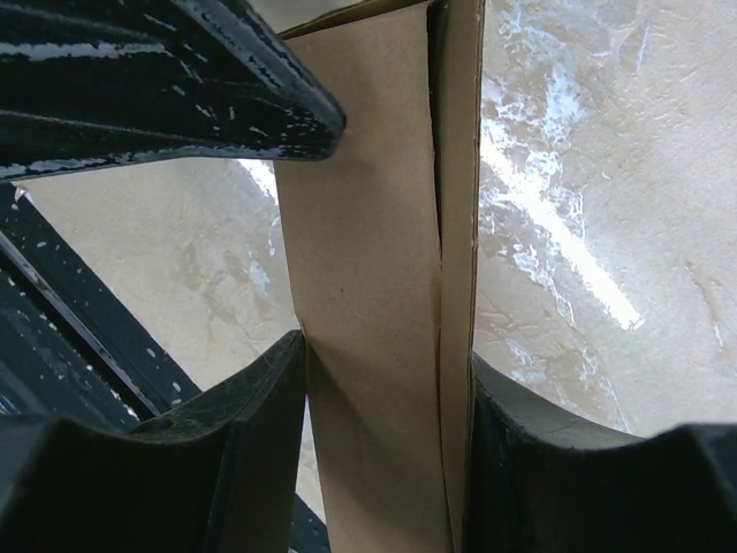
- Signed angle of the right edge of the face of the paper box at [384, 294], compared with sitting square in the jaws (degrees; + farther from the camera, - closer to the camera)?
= -23
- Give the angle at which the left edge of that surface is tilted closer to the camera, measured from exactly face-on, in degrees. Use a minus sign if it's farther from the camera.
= -24
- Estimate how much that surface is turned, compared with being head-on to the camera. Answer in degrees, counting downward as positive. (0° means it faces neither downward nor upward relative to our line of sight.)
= 18
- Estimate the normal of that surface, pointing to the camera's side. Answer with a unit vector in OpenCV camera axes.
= x=-0.42, y=0.25, z=-0.87
